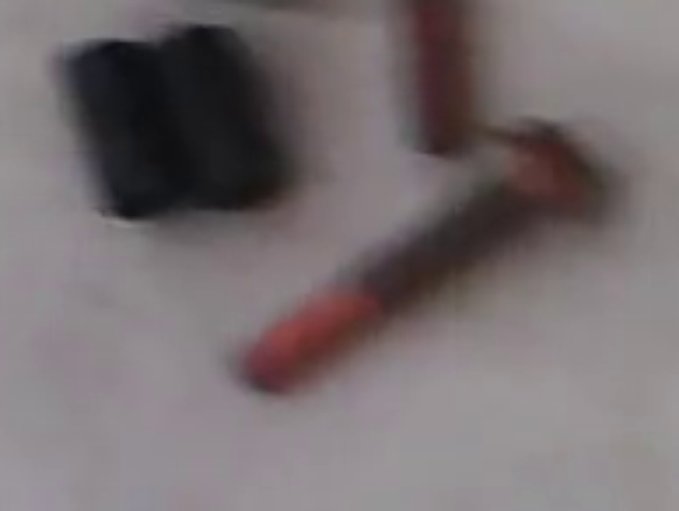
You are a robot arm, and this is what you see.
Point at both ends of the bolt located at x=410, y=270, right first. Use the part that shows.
x=585, y=152 and x=246, y=380
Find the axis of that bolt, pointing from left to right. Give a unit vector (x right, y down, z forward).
(0.79, -0.60, -0.09)
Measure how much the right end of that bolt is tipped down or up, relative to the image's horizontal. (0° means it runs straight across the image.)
Up by 34 degrees.
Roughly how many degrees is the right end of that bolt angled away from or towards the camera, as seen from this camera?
Towards by 4 degrees.
